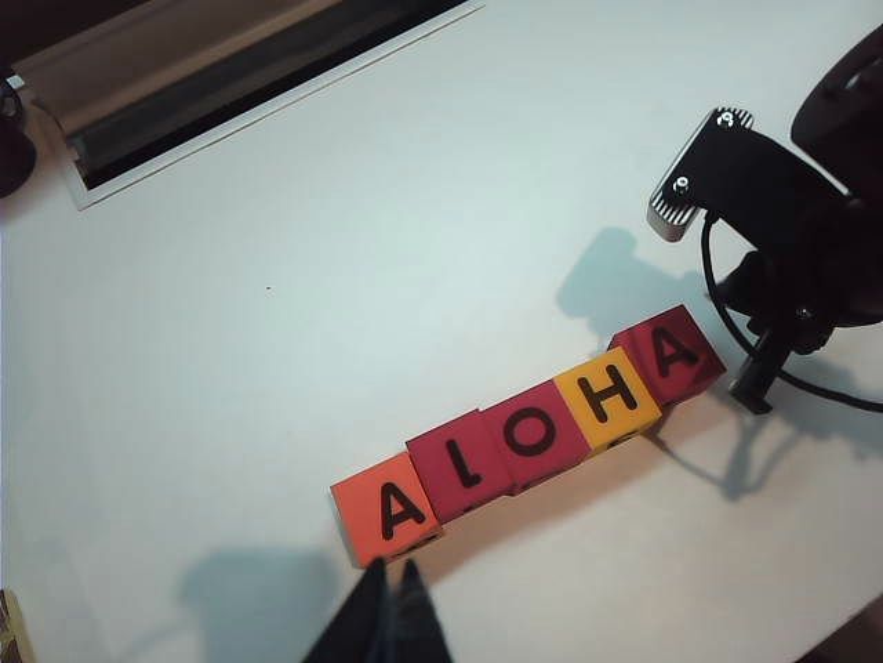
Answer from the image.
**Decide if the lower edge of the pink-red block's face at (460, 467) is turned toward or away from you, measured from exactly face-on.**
Toward me

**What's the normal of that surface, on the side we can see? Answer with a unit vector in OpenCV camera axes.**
[-0.07, -0.38, -0.92]

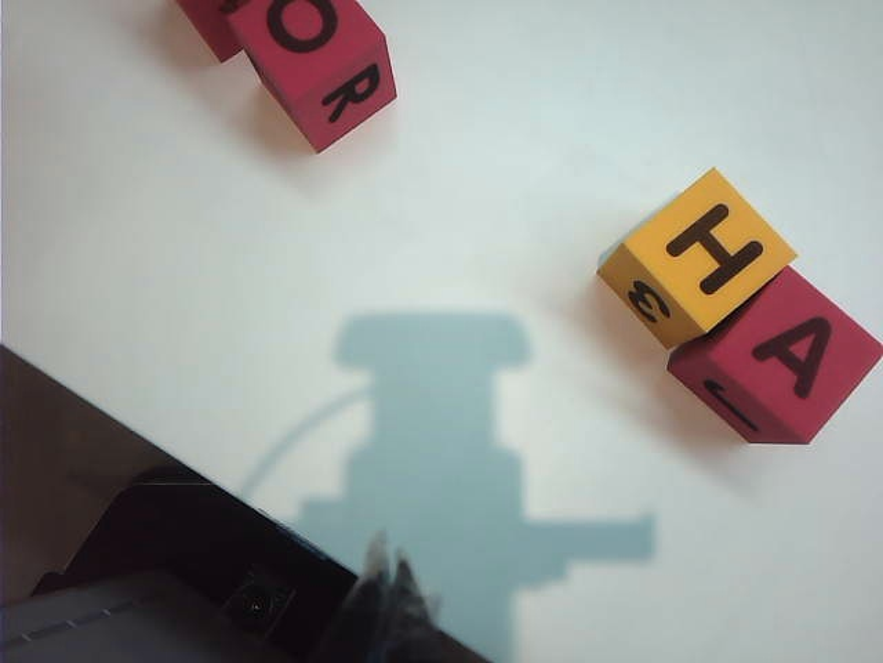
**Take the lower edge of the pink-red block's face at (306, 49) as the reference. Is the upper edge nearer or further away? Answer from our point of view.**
Further away

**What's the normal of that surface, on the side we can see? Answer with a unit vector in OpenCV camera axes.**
[-0.02, -0.15, -0.99]

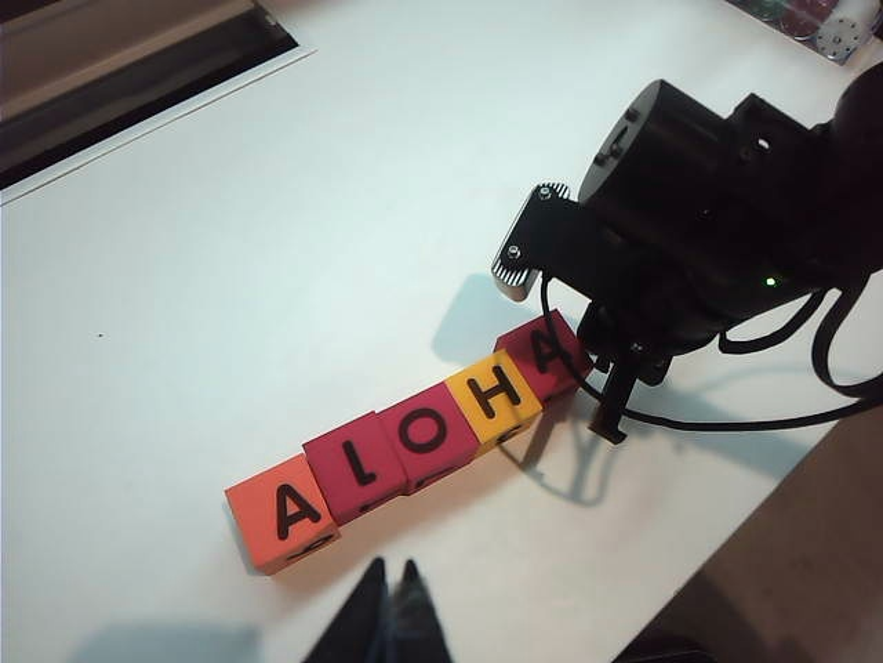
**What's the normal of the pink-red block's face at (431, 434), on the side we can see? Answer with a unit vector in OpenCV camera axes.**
[0.07, -0.41, -0.91]

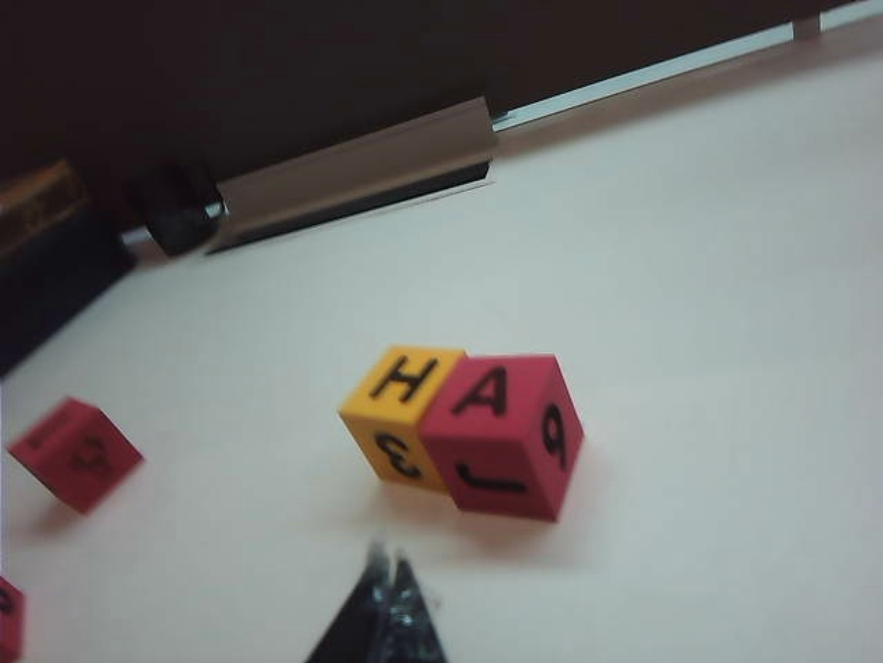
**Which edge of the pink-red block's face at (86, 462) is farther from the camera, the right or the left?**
The right edge

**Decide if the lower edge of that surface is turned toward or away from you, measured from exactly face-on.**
Away from me

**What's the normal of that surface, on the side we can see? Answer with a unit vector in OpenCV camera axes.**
[0.75, 0.10, -0.66]

